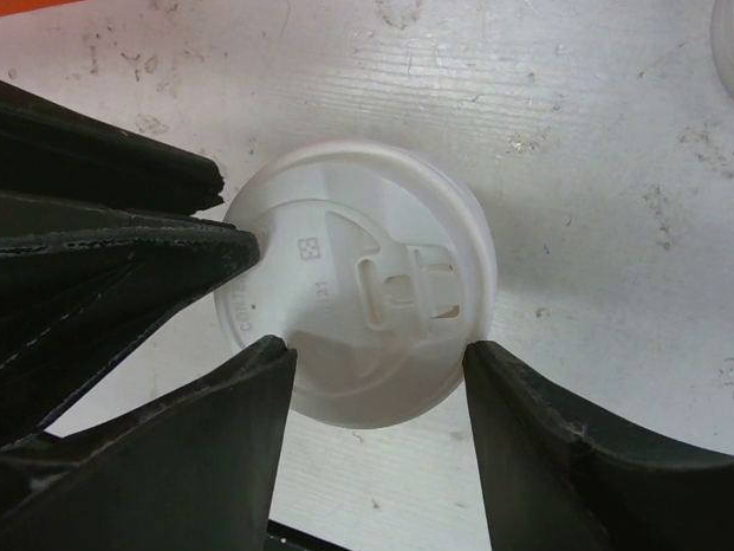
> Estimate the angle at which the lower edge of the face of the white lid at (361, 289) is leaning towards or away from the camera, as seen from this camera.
13° away from the camera.
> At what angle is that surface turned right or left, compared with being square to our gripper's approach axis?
19° left.
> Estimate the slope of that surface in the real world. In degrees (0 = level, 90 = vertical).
1°.
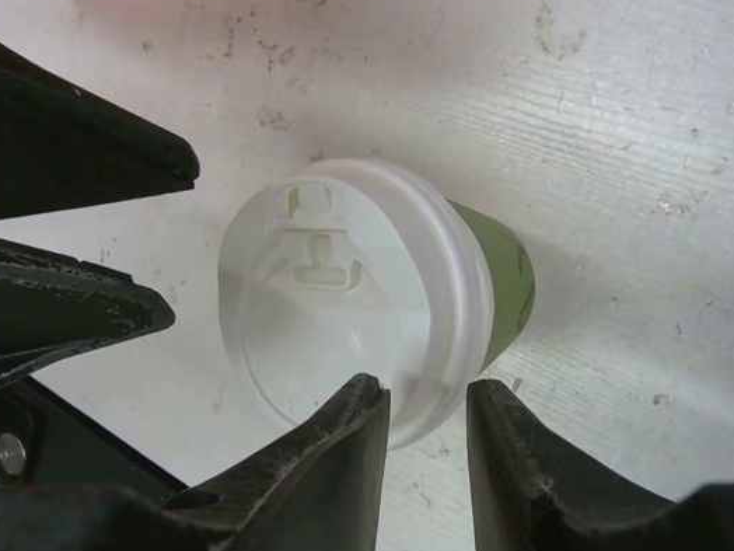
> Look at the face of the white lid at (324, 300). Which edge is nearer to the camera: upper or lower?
The upper edge.
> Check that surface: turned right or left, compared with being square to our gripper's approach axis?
Left.
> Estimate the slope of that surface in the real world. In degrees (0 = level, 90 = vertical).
7°.
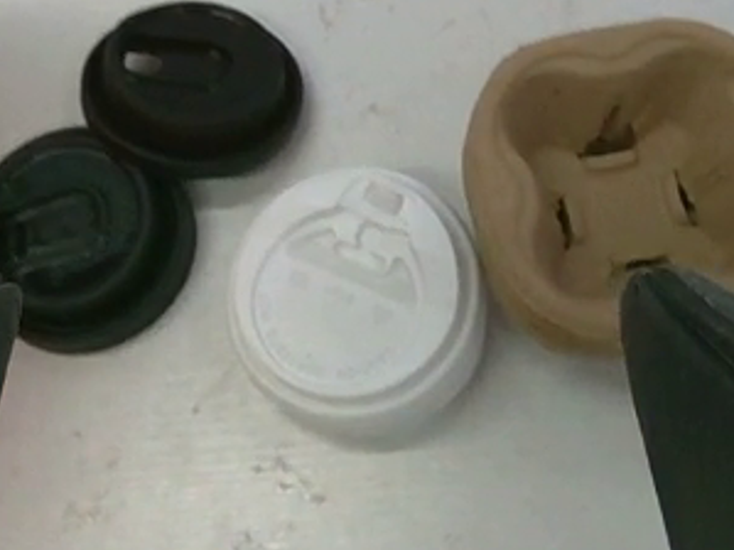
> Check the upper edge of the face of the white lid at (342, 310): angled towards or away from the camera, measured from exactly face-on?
Away from the camera.
